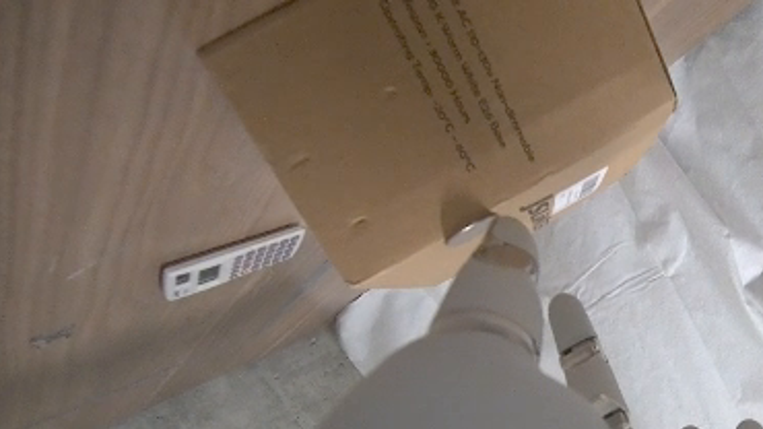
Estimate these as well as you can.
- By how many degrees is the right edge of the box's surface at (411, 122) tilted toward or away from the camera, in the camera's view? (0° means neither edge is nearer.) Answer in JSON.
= {"direction": "toward", "degrees": 13}
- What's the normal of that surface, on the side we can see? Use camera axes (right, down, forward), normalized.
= (-0.28, 0.01, -0.96)
